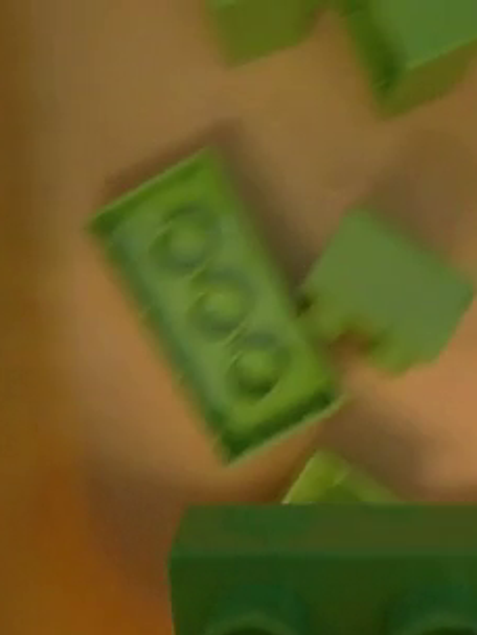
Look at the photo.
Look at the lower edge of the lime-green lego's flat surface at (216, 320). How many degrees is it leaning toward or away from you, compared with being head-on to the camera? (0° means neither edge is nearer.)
2 deg toward me.
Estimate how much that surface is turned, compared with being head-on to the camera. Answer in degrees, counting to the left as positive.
8
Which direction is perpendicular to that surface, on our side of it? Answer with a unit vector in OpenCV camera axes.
(-0.11, -0.04, -0.99)
